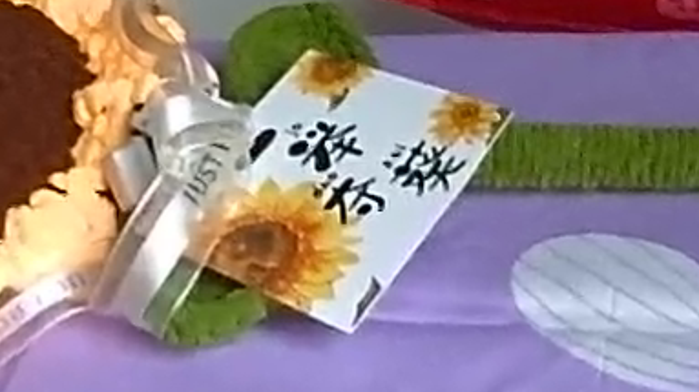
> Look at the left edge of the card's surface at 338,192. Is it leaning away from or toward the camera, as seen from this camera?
Away
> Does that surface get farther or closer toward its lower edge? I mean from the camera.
Closer
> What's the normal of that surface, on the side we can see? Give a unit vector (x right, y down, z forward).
(-0.12, -0.68, -0.72)
